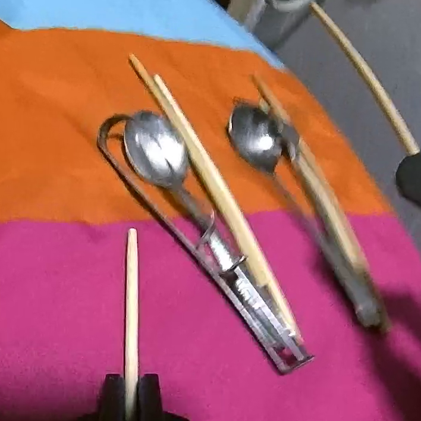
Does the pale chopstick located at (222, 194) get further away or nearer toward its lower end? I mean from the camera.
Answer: Nearer
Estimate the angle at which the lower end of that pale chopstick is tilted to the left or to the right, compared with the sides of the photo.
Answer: Right by 29 deg
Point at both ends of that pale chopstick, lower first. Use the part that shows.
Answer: (296, 344) and (132, 54)
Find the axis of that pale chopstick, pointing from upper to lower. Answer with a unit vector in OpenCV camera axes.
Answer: x=0.41, y=0.78, z=-0.47
